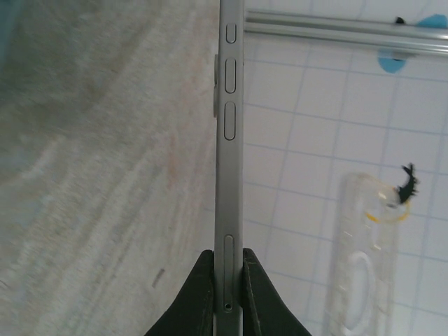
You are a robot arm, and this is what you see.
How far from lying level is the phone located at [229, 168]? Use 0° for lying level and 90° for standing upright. 12 deg
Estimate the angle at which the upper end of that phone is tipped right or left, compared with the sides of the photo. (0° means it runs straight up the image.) right by 1 deg
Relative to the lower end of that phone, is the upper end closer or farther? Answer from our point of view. farther
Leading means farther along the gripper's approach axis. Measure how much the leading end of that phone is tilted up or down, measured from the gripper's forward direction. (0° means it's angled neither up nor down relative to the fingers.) up by 57 deg
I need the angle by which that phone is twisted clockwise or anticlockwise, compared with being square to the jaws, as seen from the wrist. clockwise by 1 deg
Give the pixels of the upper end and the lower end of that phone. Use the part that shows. [230, 0] and [227, 335]
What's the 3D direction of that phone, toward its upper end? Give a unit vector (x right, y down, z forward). [0.01, -0.99, 0.10]
